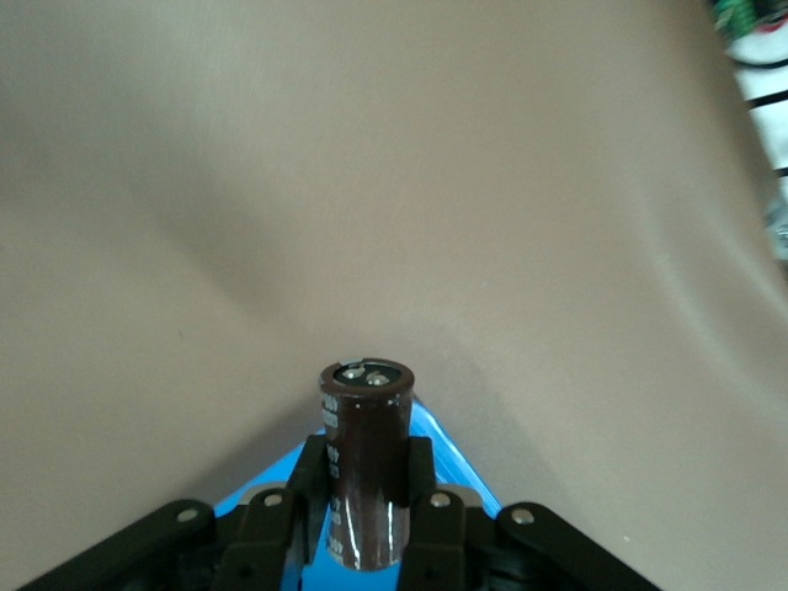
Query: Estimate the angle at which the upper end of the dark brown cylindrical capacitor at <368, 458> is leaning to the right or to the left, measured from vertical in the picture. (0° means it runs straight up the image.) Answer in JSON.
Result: {"direction": "left", "degrees": 1}
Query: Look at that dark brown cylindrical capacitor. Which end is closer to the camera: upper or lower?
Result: the upper end
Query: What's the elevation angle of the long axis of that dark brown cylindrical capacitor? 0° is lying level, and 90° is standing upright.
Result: 3 degrees
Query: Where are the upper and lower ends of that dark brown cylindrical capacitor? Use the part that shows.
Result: <366, 358> and <370, 570>
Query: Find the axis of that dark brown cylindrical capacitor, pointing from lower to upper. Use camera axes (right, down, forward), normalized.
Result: x=0.00, y=-0.98, z=-0.21
